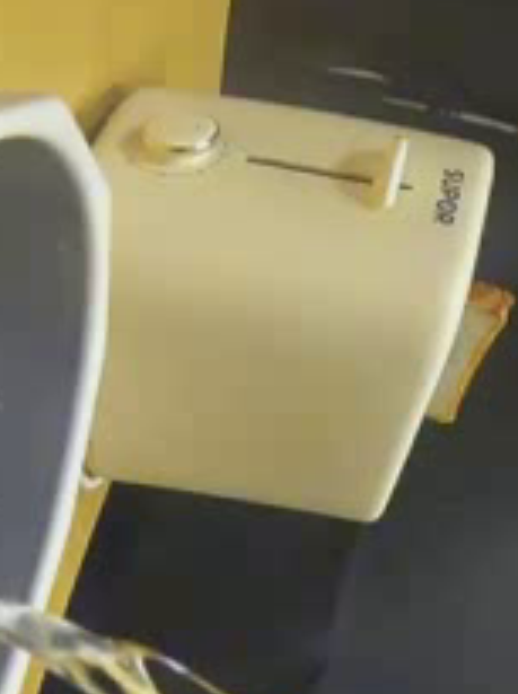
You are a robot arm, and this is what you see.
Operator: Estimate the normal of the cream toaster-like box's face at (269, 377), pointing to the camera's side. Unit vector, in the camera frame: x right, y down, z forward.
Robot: (-0.20, 0.73, -0.65)
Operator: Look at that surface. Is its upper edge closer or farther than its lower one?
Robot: Closer
